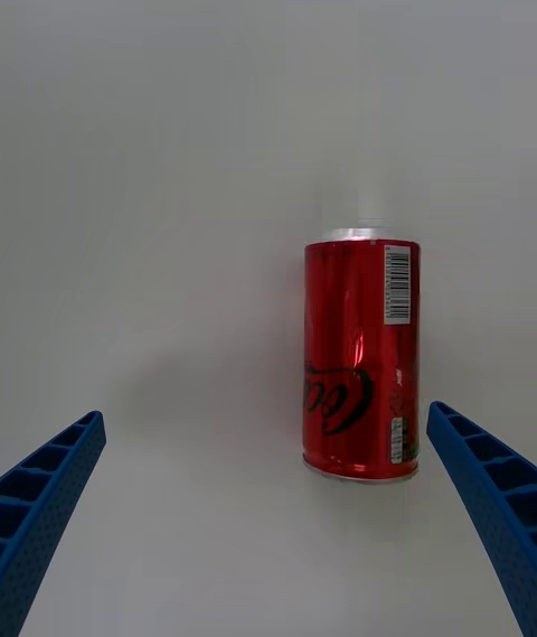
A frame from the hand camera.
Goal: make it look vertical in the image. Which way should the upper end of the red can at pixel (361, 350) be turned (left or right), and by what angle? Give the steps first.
Ends: upper (362, 229); lower (358, 479)
Result: Turn it left by 1°
